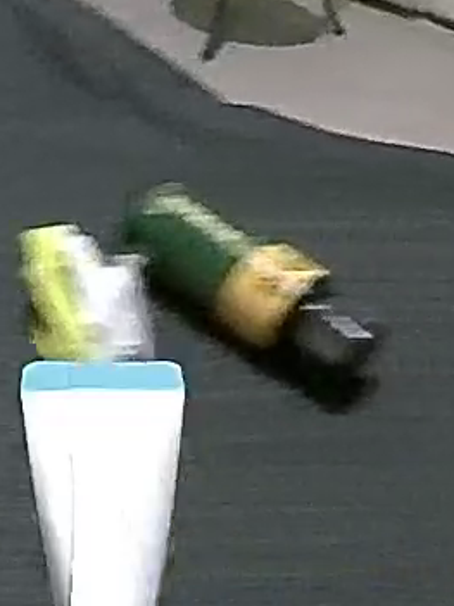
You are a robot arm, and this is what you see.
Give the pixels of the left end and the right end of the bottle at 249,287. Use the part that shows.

128,205 and 369,372

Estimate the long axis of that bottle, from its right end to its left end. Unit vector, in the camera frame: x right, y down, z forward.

[-0.77, -0.54, 0.35]

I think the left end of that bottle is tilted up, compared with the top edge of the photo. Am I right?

yes

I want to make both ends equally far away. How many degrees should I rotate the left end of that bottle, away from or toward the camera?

turn it toward the camera by 20 deg

